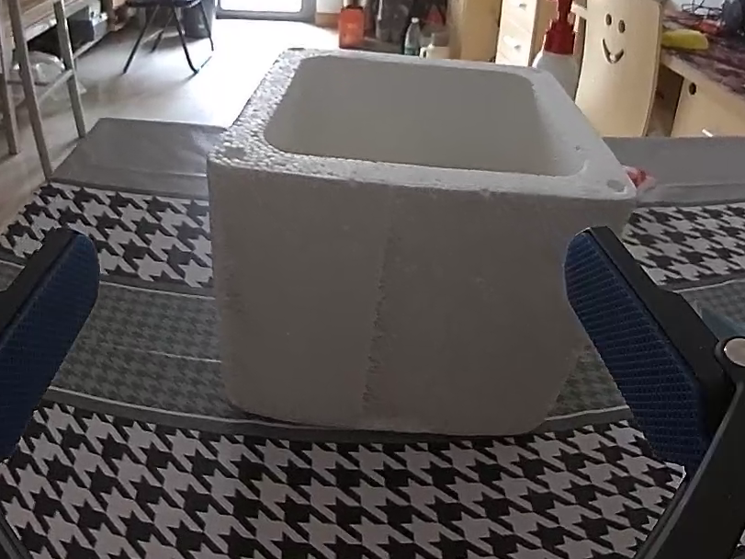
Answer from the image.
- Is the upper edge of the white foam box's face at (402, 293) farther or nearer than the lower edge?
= Nearer.
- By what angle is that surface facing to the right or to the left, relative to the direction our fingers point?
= 6° to the left.
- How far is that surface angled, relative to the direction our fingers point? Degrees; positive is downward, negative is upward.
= 3
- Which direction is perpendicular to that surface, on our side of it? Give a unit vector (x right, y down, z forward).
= (-0.04, 0.64, -0.77)
